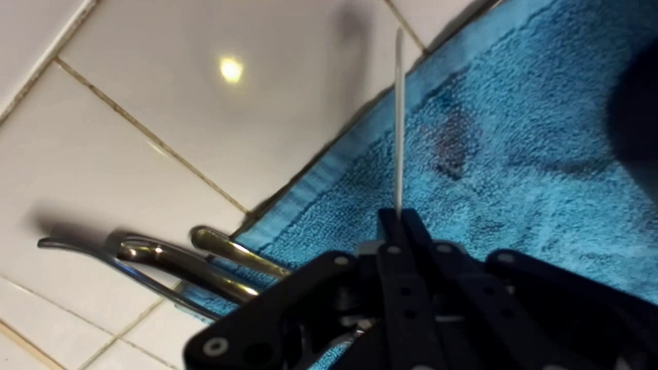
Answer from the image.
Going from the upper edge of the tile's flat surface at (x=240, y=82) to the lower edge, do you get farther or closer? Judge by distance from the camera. Farther
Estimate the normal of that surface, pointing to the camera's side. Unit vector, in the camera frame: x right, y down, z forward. (0.09, 0.45, -0.89)
